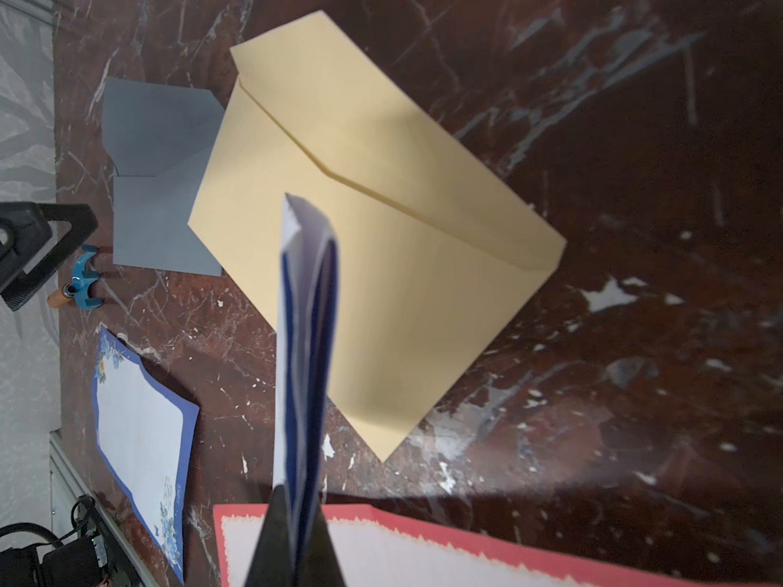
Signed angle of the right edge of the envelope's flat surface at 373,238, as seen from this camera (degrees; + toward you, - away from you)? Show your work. Normal (right, down, forward): x=-0.44, y=0.03, z=-0.90
Result: 29
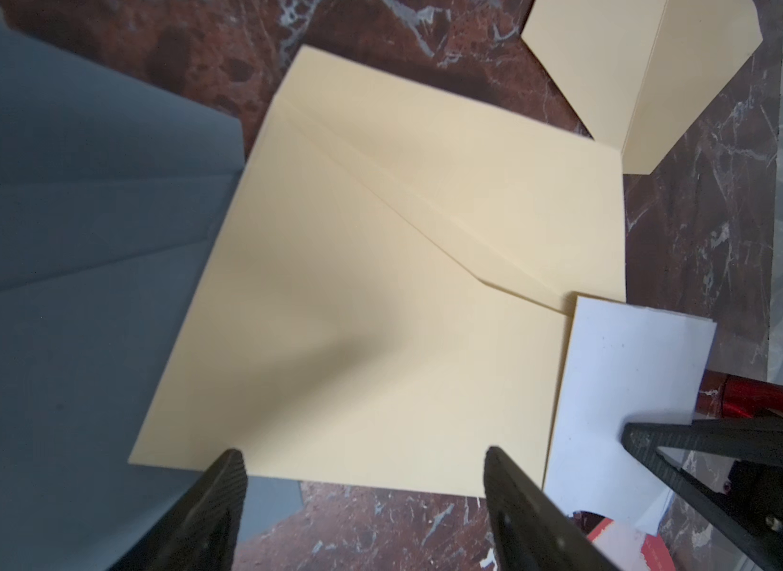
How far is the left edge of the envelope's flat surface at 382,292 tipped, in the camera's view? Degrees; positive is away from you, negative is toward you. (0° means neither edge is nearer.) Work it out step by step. Normal (right, down, forward): x=0.51, y=0.05, z=-0.86
Result: -29
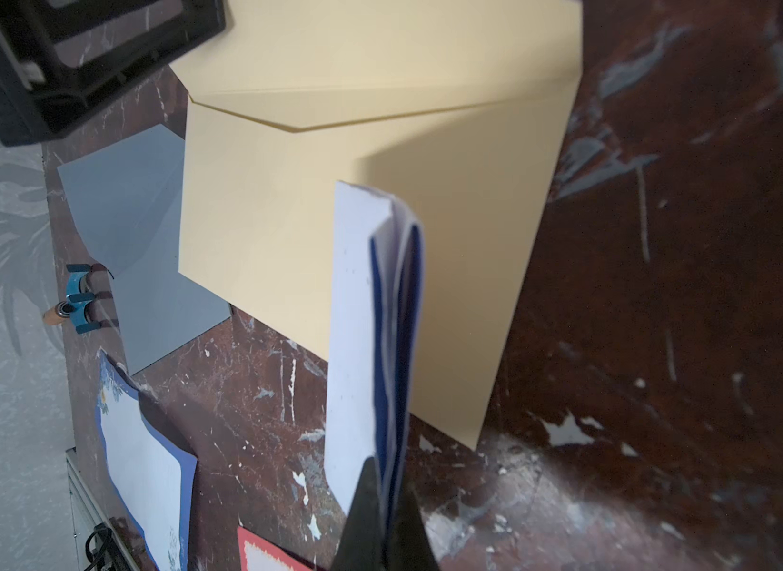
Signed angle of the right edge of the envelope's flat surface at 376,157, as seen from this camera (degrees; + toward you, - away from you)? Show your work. Normal (right, down, forward): x=-0.55, y=0.13, z=-0.82
Result: 36
